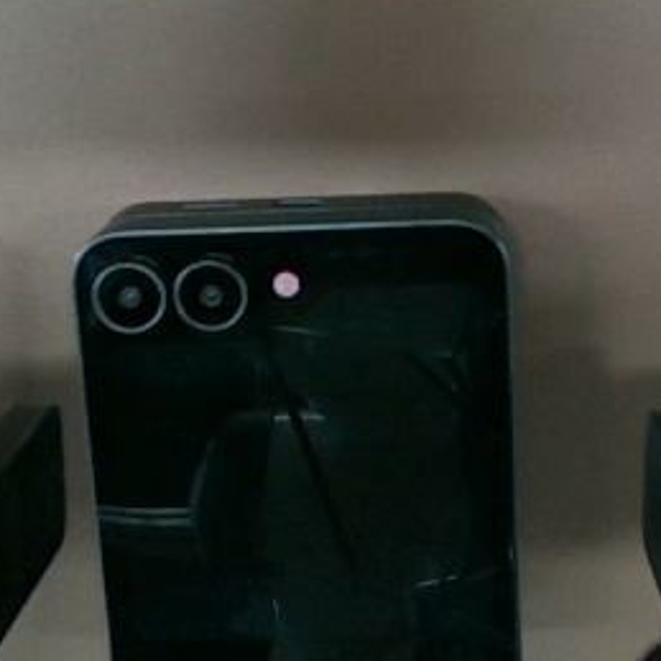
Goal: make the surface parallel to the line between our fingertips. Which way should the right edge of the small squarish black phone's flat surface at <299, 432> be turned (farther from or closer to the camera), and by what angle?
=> turn it farther from the camera by 1°
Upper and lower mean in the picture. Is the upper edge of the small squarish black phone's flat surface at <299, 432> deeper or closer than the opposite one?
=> closer
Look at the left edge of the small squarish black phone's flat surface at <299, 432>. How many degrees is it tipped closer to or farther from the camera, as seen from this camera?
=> farther by 8°
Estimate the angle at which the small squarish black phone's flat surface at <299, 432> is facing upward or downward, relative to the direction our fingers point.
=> down by 2°
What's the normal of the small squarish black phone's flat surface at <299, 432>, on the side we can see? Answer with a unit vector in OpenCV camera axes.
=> (-0.09, 0.38, -0.92)
